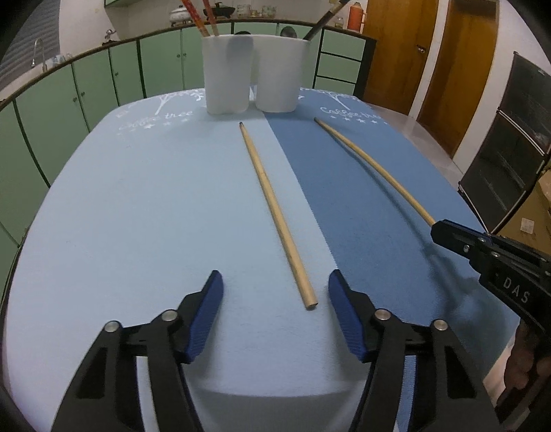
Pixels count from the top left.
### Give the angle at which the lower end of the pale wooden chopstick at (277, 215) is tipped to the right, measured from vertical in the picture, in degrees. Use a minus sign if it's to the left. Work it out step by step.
Ends: lower (313, 308); upper (241, 122)
Result: 21

